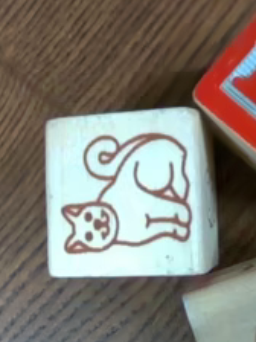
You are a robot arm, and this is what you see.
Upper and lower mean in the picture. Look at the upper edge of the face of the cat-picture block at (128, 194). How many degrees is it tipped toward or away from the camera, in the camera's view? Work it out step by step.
Normal (right, down, forward): (-0.25, -0.11, -0.96)
Result: 4° away

